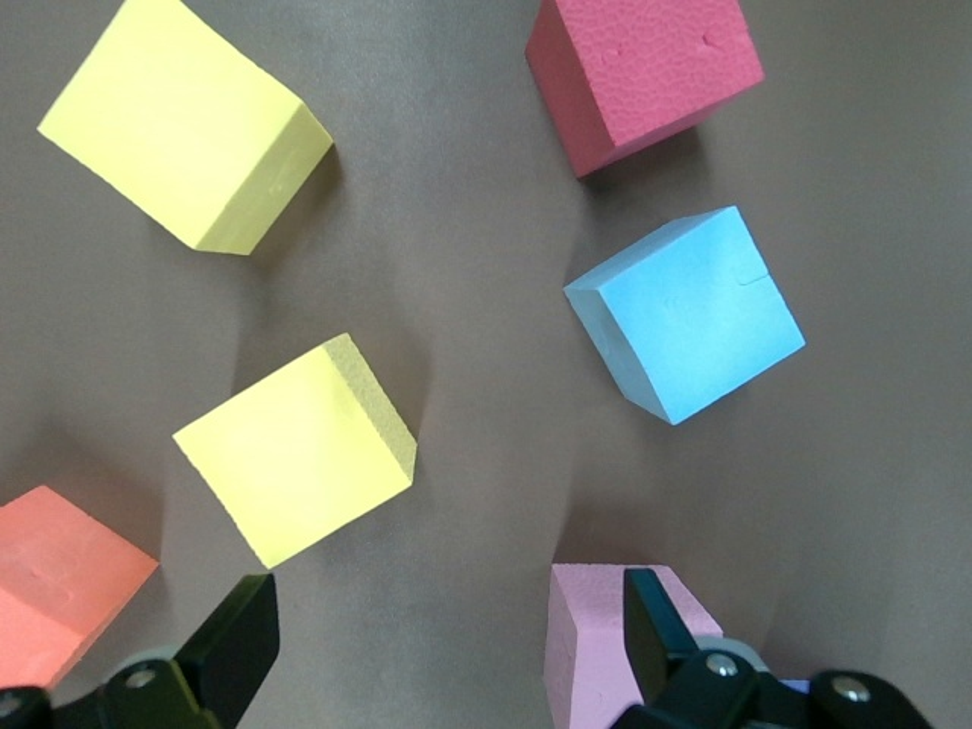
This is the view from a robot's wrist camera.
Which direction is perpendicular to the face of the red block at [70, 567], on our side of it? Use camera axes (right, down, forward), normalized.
x=0.63, y=-0.77, z=-0.04
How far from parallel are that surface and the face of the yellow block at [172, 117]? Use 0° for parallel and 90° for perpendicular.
89°.
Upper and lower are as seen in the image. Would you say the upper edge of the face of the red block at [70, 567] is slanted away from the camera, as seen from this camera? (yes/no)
Yes.
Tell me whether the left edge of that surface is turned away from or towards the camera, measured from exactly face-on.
Towards the camera.
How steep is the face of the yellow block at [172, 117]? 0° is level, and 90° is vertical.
1°.
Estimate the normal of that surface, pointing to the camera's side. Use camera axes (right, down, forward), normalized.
x=0.08, y=0.15, z=-0.99
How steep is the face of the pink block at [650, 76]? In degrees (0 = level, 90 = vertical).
0°.
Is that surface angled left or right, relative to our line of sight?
Right.
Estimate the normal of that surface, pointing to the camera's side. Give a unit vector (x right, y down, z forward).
x=0.07, y=0.13, z=-0.99
